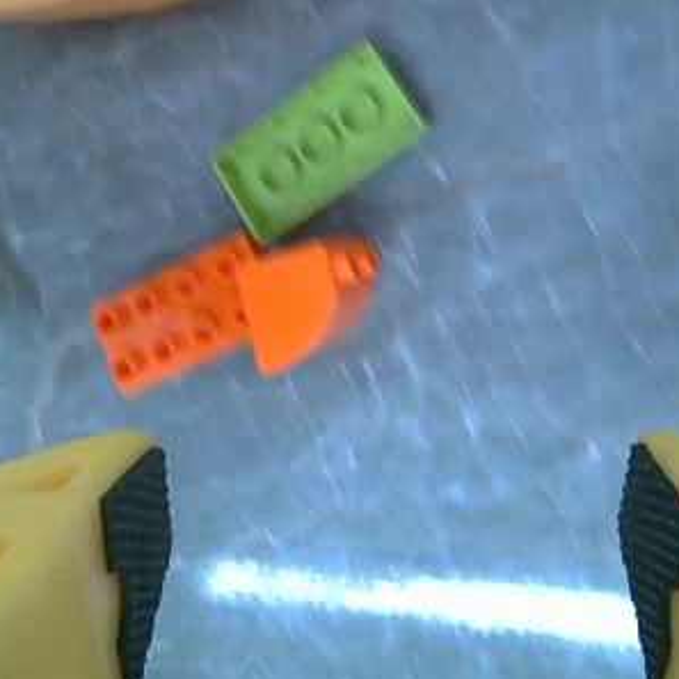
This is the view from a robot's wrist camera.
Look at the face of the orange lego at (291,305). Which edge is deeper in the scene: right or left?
left
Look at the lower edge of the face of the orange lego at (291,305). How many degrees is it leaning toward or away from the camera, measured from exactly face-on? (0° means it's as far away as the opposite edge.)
7 deg away
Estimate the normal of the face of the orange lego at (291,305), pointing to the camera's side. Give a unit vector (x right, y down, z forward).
(-0.36, 0.15, -0.92)
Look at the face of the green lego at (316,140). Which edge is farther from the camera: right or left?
left
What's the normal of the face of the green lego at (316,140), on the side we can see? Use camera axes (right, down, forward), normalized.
(-0.40, 0.14, -0.91)
